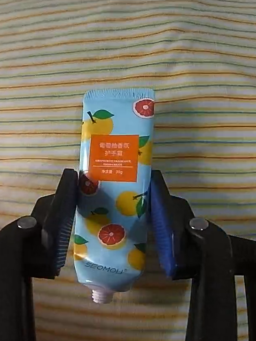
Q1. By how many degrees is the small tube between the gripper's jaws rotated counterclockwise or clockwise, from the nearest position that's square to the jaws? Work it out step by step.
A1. Ends: upper (118, 86); lower (103, 303)
Axis, lower to upper (right, down, forward): [0.05, -1.00, 0.08]
Fingers: [-0.07, -0.48, 0.88]
Result: Clockwise by 5°

